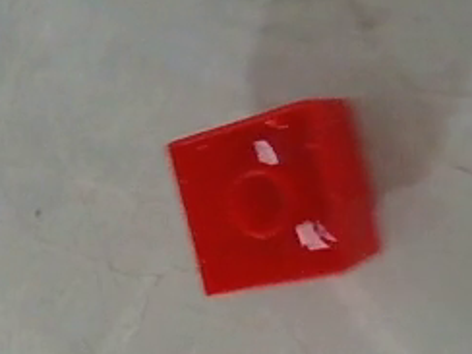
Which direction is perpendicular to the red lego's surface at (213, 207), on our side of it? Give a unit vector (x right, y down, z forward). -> [-0.48, 0.07, -0.88]
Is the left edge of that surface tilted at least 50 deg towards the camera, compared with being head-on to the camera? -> no
